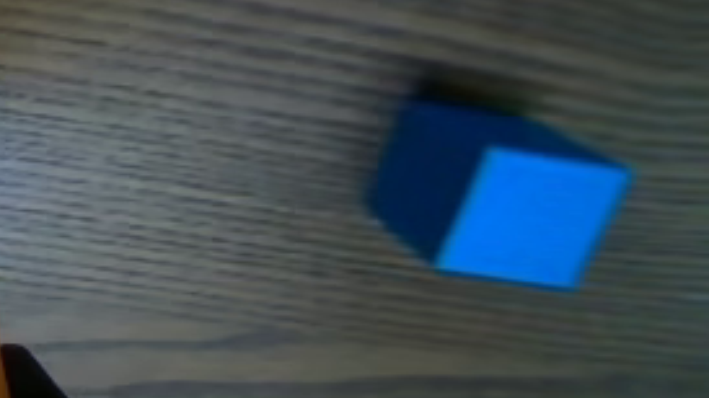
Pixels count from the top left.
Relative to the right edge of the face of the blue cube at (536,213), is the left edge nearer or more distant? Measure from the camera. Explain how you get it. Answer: Normal (right, down, forward): (0.44, 0.42, -0.79)
Result: Nearer.
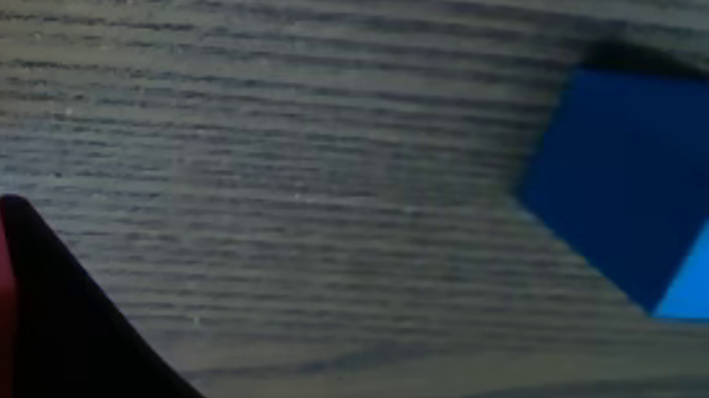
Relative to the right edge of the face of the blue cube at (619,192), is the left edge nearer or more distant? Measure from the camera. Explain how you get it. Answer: Normal (right, down, forward): (-0.83, -0.02, -0.56)
Result: More distant.
